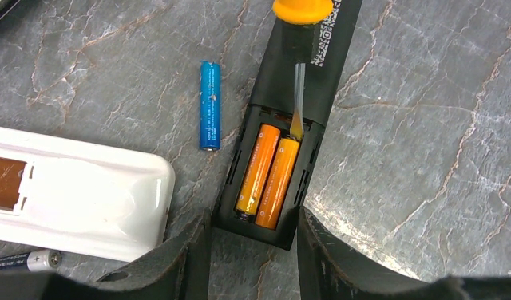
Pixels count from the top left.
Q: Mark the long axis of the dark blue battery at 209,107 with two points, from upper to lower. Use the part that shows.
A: 209,61 and 210,150
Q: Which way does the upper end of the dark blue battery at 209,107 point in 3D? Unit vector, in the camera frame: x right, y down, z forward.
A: (-0.02, -0.98, 0.21)
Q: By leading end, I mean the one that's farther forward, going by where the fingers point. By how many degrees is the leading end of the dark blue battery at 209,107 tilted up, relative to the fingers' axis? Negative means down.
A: 33
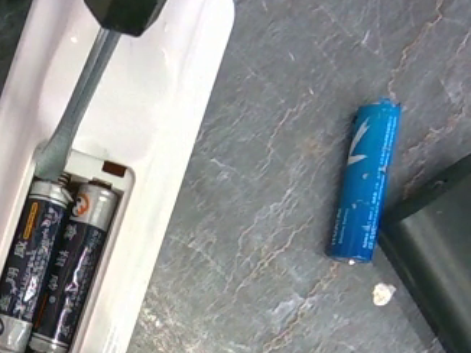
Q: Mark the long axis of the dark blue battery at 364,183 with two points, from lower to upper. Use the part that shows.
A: 351,262 and 379,99
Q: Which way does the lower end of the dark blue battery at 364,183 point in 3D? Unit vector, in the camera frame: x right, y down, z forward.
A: (-0.12, 0.96, -0.24)
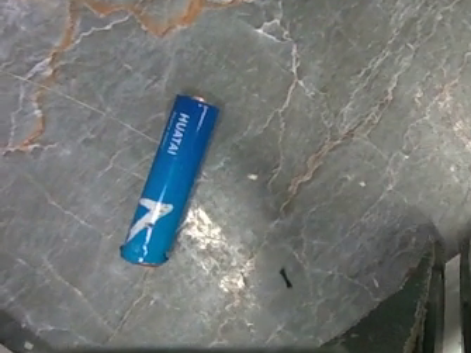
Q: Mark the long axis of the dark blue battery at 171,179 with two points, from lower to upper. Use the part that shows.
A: 142,264 and 199,98
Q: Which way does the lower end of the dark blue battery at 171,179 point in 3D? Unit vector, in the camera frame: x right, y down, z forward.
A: (-0.31, 0.95, 0.11)
